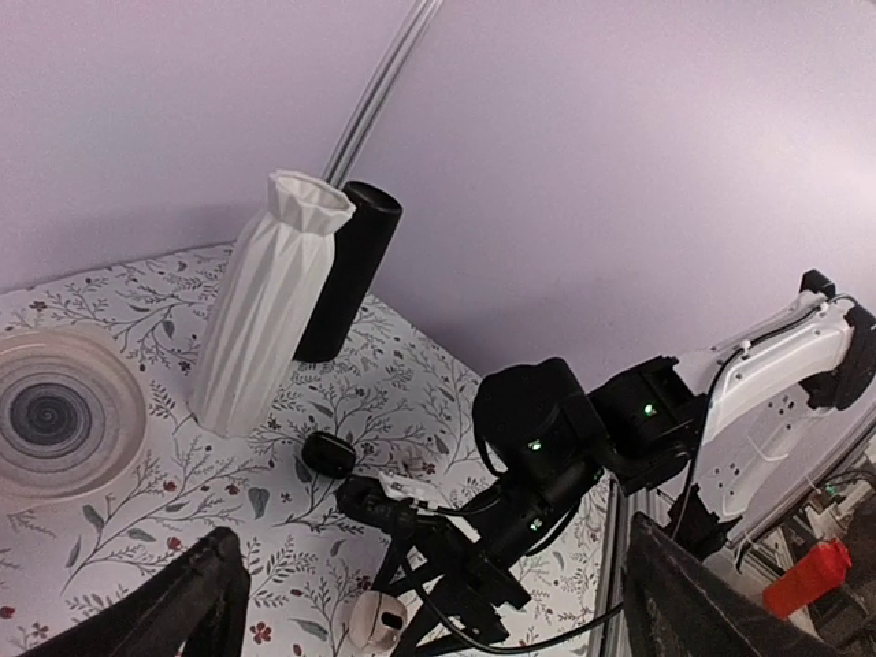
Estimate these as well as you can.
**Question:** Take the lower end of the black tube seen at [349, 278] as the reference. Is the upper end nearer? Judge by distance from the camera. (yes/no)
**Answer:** yes

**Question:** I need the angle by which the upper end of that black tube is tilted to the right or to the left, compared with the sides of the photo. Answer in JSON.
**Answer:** {"direction": "right", "degrees": 22}

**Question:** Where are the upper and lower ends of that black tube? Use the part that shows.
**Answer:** [385, 190] and [315, 366]

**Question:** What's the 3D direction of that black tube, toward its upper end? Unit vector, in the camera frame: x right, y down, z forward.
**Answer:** [0.42, -0.80, -0.43]

